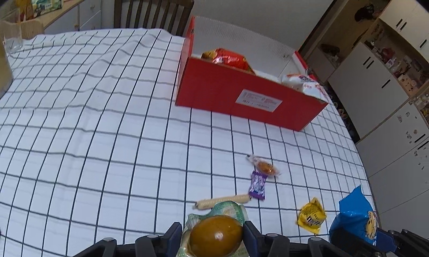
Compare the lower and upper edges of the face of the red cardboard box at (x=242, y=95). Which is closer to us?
Upper
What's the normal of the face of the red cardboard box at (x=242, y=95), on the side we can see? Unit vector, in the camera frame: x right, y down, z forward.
(0.02, 0.81, -0.58)
